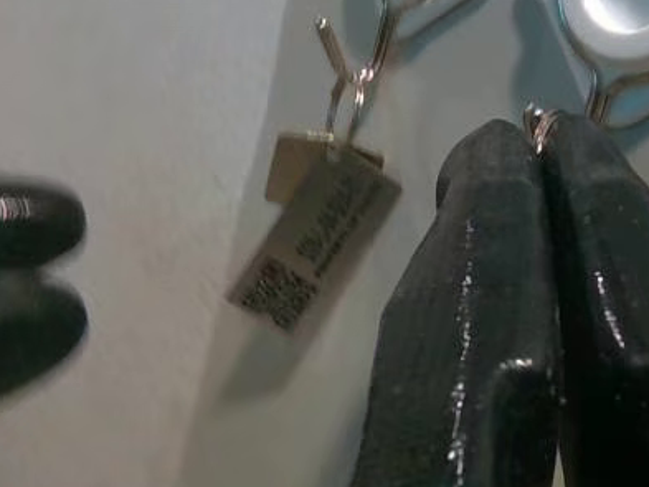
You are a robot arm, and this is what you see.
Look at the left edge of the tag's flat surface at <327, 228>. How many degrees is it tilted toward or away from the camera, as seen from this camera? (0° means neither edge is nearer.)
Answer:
away from the camera by 14°
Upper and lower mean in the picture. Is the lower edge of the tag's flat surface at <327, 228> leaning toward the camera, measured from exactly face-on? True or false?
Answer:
false
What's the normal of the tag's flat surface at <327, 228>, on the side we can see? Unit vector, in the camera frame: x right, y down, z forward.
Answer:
[-0.21, 0.52, -0.83]
